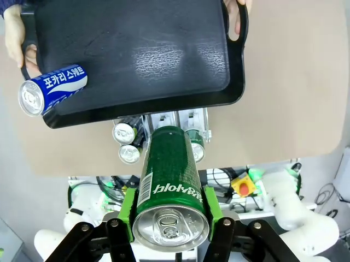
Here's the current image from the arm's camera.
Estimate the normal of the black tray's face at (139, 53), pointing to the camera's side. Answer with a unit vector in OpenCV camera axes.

(-0.03, 0.45, -0.89)

